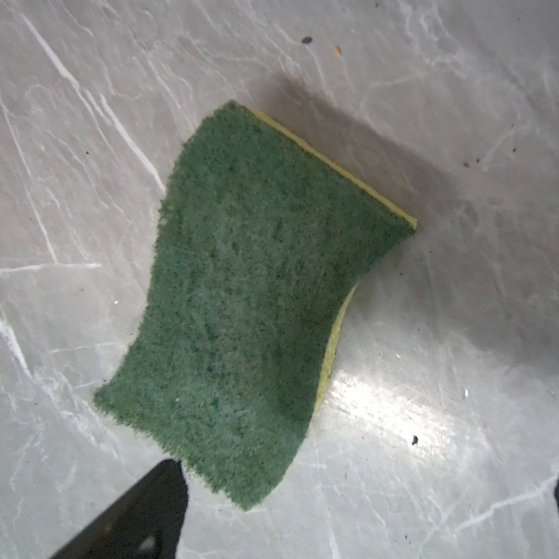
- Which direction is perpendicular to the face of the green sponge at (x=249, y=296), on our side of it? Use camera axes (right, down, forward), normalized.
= x=-0.41, y=0.18, z=-0.89
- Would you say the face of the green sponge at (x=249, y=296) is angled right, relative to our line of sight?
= nope
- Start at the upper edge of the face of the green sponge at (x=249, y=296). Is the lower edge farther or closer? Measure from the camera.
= farther
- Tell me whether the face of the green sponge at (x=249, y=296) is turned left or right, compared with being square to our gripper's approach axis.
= left
